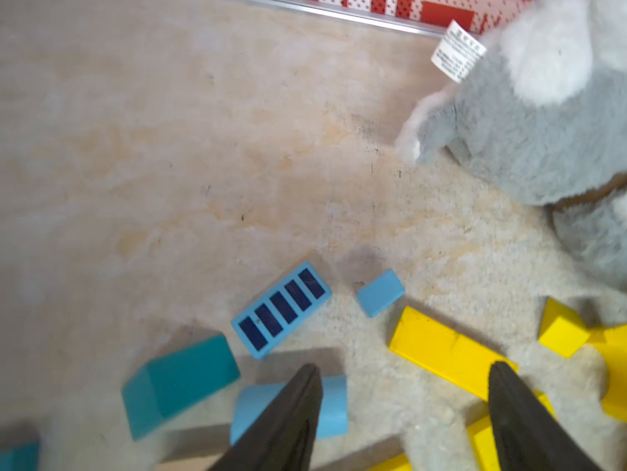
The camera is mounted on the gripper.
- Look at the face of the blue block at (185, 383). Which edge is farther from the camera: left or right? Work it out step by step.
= Normal (right, down, forward): [0.57, -0.52, -0.64]
Result: The right edge.
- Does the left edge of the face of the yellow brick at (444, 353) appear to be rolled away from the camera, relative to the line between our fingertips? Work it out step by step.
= Normal (right, down, forward): [-0.11, -0.28, -0.95]
Line between the fingertips: [0.95, 0.00, -0.31]
Result: No.
